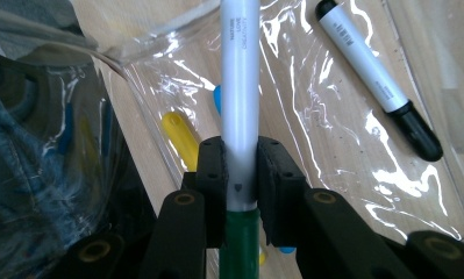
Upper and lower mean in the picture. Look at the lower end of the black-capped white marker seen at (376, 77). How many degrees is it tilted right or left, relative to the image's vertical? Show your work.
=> Ends: lower (438, 159); upper (319, 2)
Result: 37° right
